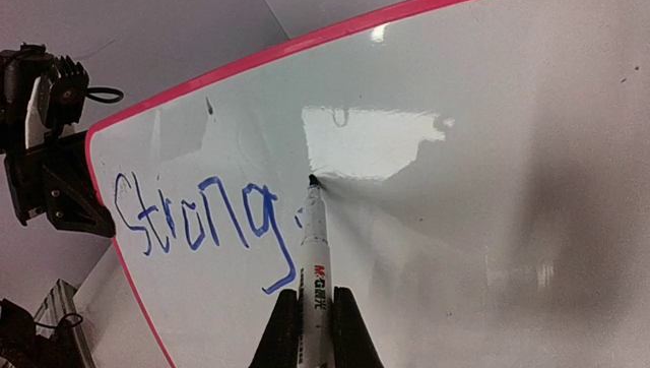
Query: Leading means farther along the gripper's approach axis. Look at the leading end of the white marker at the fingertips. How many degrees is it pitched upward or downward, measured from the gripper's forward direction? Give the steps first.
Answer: Ends: upper (313, 175); lower (317, 367)
Axis, lower to upper (right, down, forward): [-0.04, -0.49, 0.87]
Fingers: [-0.02, -0.59, 0.81]
Result: Down by 7 deg
